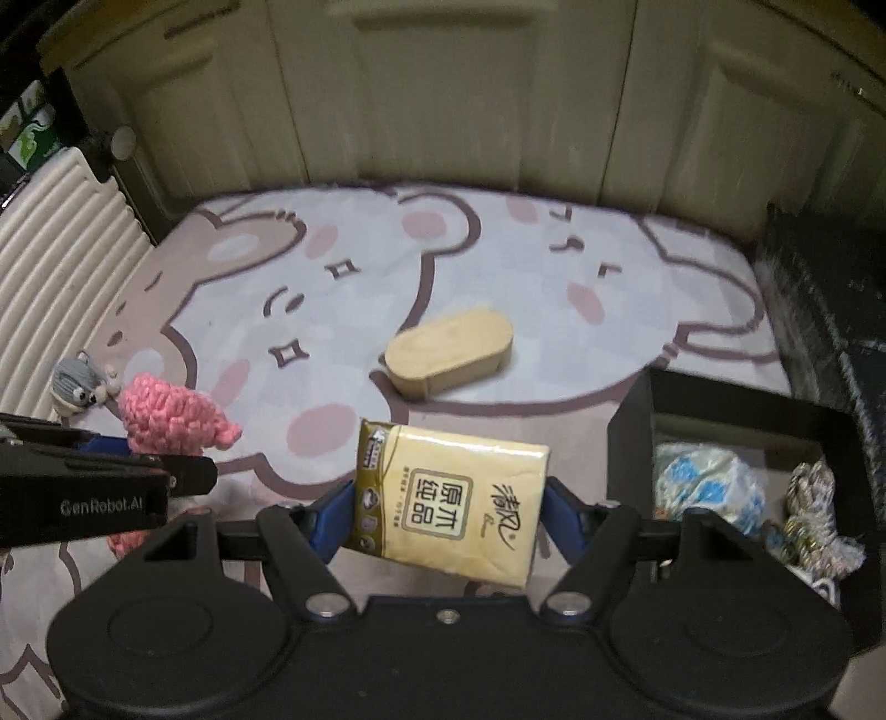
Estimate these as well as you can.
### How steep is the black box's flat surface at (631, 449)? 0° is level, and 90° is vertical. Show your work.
Normal (right, down, forward): x=-0.98, y=-0.18, z=0.09
Up: x=-0.05, y=-0.58, z=-0.81
Result: 85°

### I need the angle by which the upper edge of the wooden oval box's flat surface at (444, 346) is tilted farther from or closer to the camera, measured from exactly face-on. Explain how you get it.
Normal (right, down, forward): x=0.00, y=-0.62, z=-0.79
Result: 40° farther

